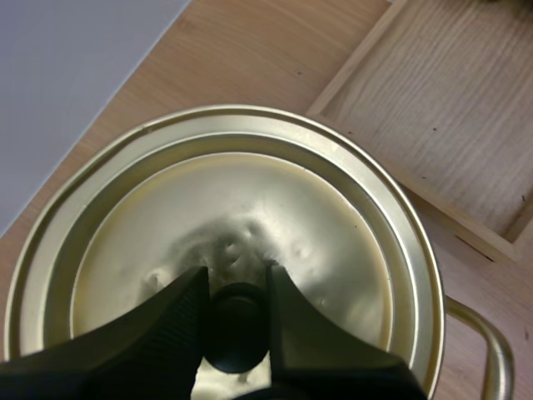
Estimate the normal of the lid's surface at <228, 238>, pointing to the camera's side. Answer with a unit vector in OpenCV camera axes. x=0.05, y=-0.10, z=-0.99
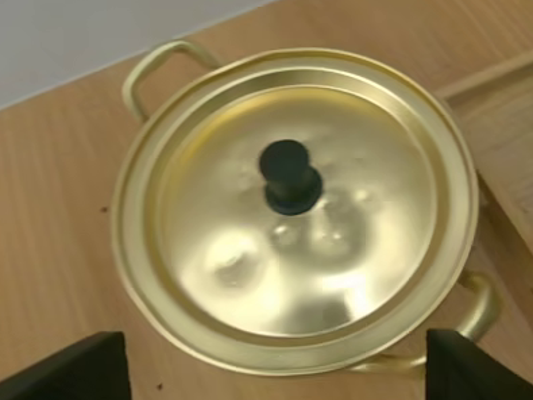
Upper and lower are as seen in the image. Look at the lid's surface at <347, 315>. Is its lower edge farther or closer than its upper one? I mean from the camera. closer
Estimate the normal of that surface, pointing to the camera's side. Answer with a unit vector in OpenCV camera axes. x=-0.19, y=-0.46, z=-0.87
